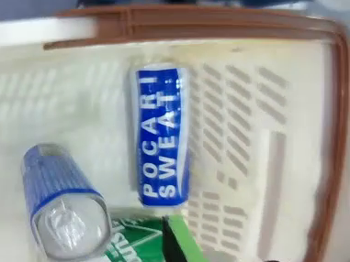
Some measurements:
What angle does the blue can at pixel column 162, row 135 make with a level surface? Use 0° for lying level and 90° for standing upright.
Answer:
0°
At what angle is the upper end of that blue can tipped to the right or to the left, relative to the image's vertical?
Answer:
2° to the left
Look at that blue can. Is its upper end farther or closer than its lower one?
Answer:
closer
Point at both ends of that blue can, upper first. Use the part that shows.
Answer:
column 158, row 64 and column 163, row 206
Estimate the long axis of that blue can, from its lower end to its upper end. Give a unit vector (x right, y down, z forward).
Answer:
(-0.03, -0.97, -0.23)
